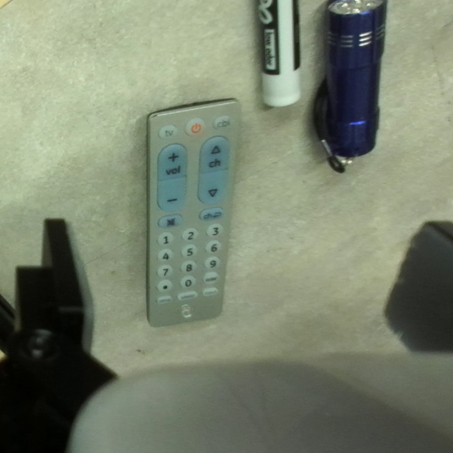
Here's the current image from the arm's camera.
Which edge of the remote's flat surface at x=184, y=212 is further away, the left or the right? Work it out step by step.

Normal (right, down, forward): (0.39, 0.55, -0.74)
Result: right

